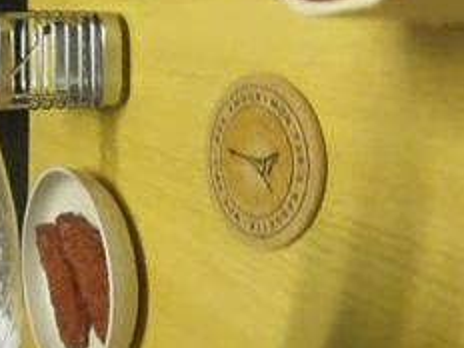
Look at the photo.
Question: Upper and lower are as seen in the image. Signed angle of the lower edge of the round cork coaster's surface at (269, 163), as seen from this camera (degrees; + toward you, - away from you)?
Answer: 4

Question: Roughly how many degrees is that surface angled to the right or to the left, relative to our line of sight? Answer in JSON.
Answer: {"direction": "left", "degrees": 50}

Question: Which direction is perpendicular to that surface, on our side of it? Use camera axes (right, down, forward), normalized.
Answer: [-0.80, -0.05, -0.59]

